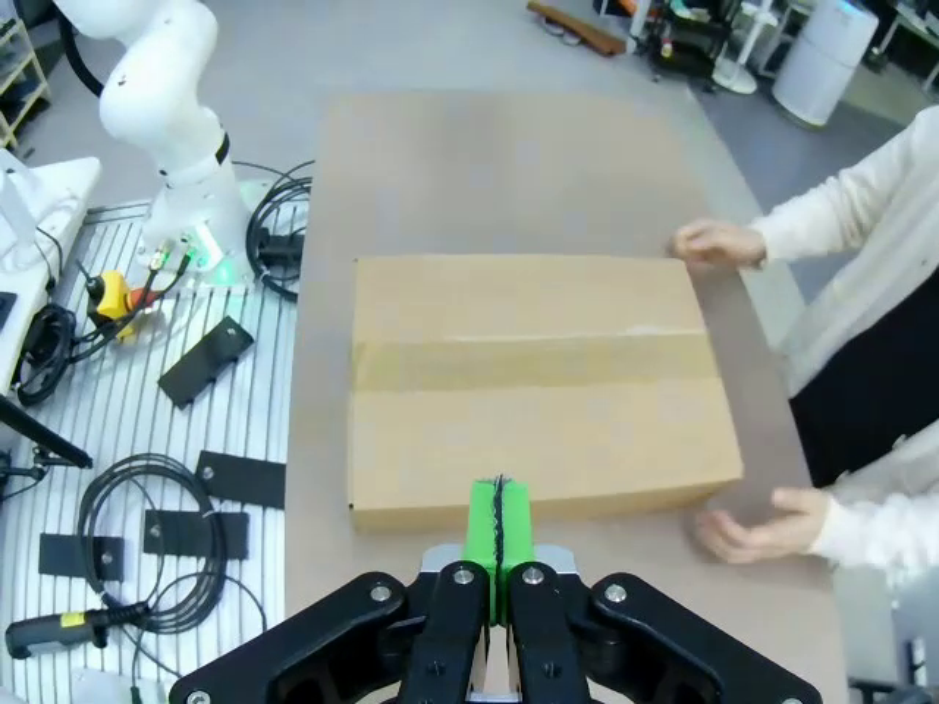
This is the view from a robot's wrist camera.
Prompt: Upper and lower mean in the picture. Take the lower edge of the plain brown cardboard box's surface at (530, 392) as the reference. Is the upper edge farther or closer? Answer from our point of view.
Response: Farther.

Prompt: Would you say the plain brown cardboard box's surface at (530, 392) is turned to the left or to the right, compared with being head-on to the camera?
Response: Right.

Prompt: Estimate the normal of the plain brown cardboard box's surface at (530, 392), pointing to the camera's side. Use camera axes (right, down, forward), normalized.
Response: x=0.08, y=-0.49, z=-0.87

